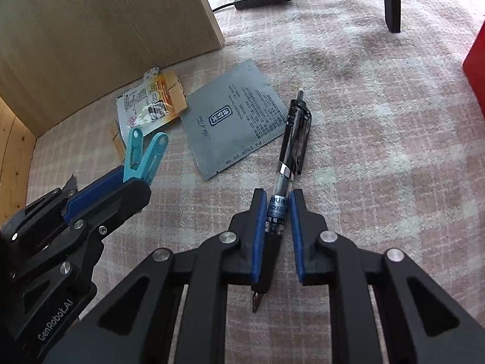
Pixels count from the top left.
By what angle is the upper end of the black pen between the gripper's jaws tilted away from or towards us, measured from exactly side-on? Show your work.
Ends: upper column 303, row 91; lower column 255, row 312
Axis, lower to upper (right, down, forward): [0.24, -0.97, 0.09]
Result: Away by 3°
